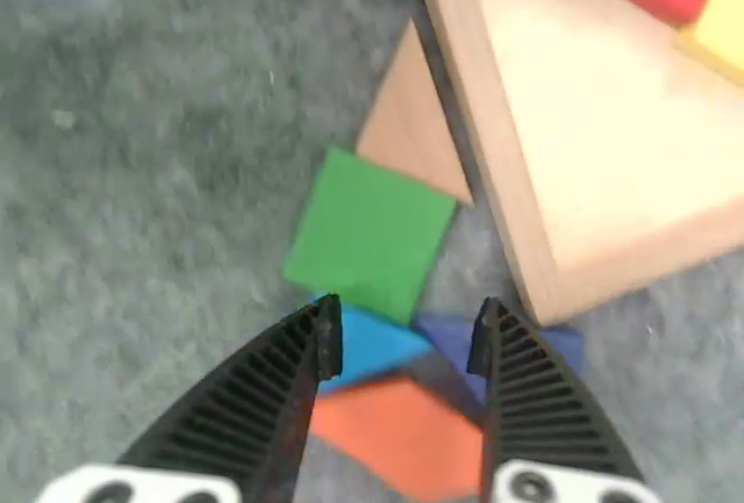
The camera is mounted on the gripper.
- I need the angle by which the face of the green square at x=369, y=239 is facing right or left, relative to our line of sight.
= right by 10°
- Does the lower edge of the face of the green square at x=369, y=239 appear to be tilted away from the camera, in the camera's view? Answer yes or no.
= yes
